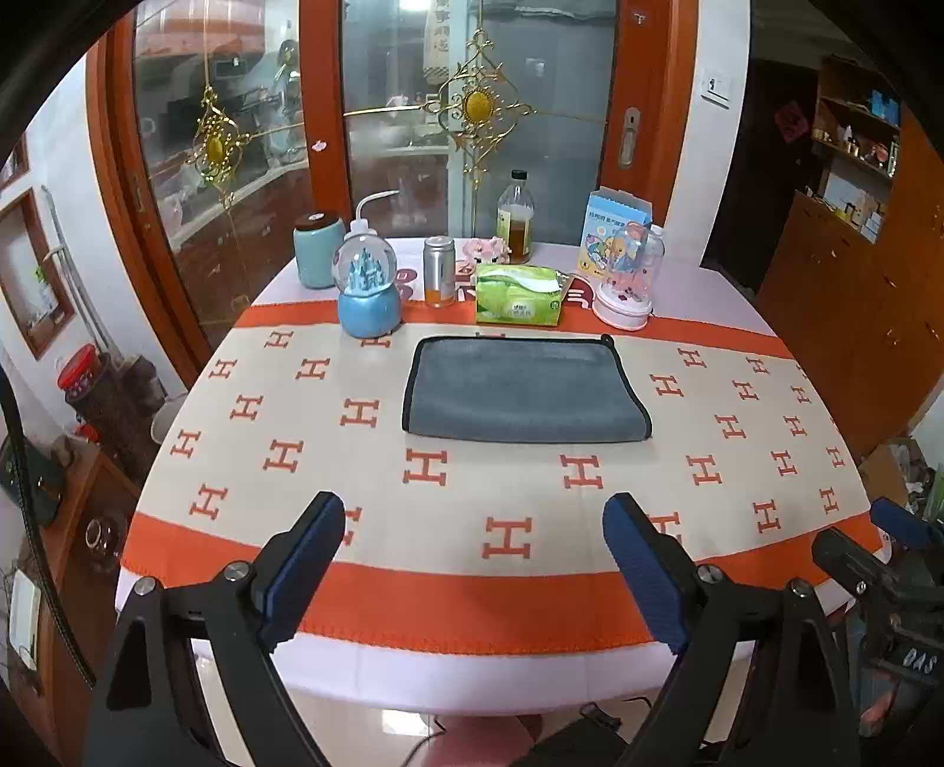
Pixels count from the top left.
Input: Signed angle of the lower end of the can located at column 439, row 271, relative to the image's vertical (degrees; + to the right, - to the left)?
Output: 1
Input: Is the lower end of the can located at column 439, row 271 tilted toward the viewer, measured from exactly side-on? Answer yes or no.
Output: No
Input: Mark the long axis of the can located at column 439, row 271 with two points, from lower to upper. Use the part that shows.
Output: column 440, row 307 and column 439, row 236
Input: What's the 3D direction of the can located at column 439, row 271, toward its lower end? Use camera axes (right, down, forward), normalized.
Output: x=-0.03, y=0.79, z=0.62
